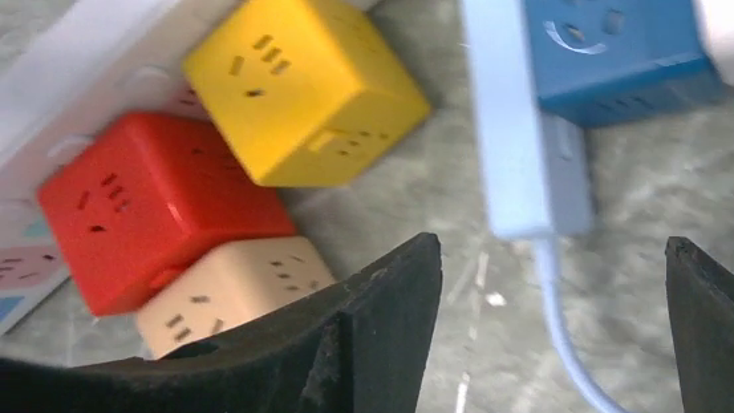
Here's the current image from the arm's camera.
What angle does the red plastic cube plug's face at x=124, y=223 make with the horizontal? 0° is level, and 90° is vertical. 4 degrees
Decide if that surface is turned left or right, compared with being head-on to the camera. Left
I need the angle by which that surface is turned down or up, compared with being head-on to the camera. 1 degree up
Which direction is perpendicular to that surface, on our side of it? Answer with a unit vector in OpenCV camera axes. x=-0.51, y=-0.02, z=-0.86
